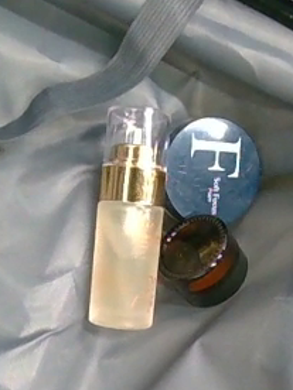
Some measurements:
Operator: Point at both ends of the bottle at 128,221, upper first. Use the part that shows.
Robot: 139,106 and 117,329
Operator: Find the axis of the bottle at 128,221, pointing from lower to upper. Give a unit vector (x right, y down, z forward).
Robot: [0.10, -0.99, 0.06]
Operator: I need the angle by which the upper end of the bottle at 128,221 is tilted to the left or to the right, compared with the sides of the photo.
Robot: Right by 5 degrees.
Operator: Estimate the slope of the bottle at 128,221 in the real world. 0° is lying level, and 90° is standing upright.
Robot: 21 degrees.
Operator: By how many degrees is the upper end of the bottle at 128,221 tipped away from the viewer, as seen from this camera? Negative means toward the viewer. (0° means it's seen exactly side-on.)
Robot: 1
